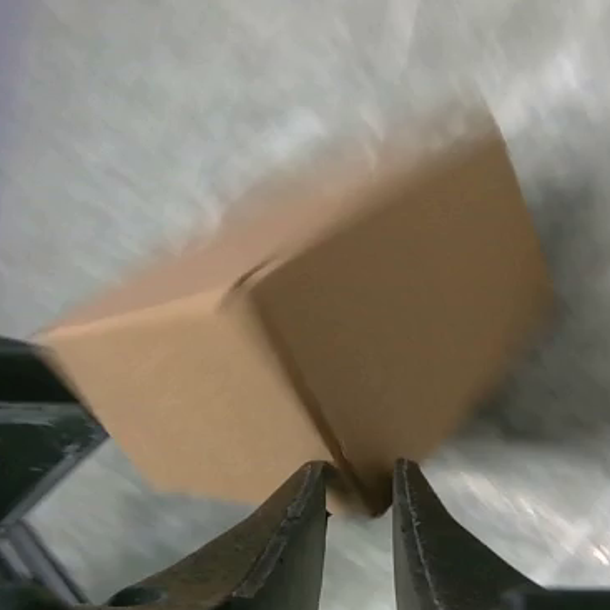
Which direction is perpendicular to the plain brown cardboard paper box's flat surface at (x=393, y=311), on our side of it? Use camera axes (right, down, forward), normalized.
(0.63, 0.00, -0.78)

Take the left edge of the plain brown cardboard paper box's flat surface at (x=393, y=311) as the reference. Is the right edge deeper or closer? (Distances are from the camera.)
deeper

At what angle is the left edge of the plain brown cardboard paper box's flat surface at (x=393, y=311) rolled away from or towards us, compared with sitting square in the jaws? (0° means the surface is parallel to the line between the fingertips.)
towards by 46°

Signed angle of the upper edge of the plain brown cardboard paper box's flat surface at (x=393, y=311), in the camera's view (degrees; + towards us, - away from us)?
1

